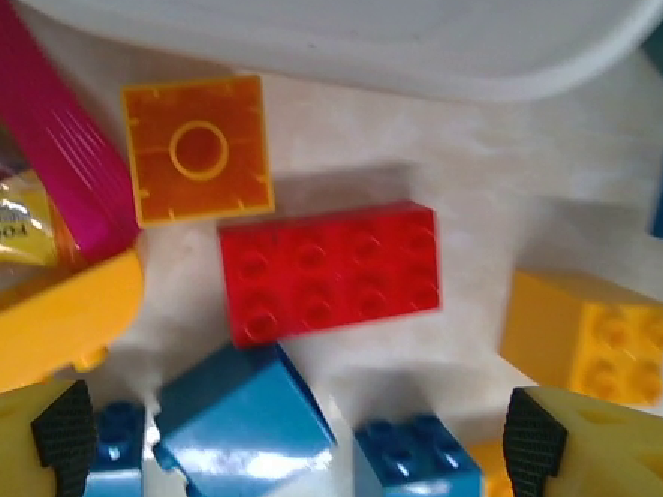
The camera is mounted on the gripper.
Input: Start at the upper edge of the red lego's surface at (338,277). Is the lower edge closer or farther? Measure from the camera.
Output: Farther
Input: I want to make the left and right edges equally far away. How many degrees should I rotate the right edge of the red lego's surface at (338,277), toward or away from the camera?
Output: Turn it toward the camera by 16 deg
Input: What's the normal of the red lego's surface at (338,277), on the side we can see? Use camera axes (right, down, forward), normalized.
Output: (0.26, 0.21, -0.94)
